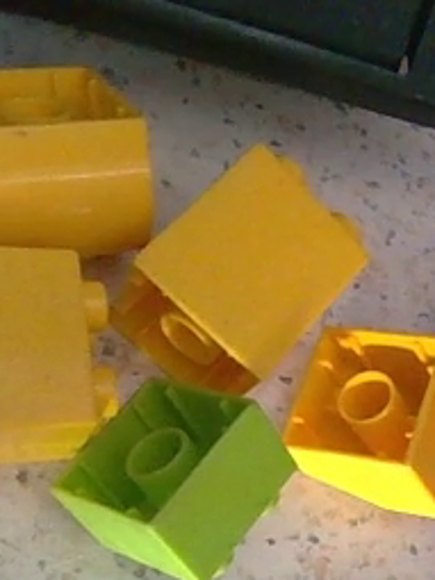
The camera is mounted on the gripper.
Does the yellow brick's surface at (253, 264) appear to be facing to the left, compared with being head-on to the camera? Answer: no
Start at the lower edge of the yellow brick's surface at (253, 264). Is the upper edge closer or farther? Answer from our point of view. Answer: farther
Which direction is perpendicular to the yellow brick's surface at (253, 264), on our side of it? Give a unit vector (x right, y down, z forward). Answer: (0.28, -0.36, -0.89)
